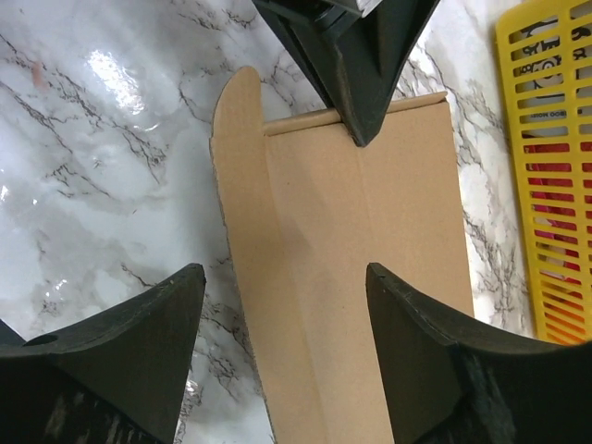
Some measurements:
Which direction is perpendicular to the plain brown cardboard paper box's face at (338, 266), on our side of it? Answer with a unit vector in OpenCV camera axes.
(0.51, 0.04, -0.86)
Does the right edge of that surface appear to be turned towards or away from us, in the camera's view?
Away.
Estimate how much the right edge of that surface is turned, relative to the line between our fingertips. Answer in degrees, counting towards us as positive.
-31
